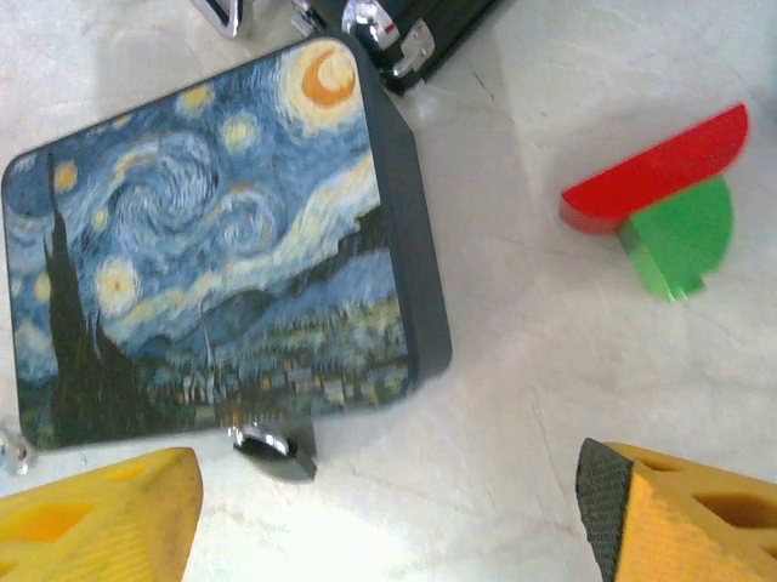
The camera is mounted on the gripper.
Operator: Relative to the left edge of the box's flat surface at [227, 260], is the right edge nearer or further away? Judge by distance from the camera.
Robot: Nearer.
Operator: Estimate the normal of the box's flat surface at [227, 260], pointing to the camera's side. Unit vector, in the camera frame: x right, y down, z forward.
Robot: [-0.30, -0.06, -0.95]
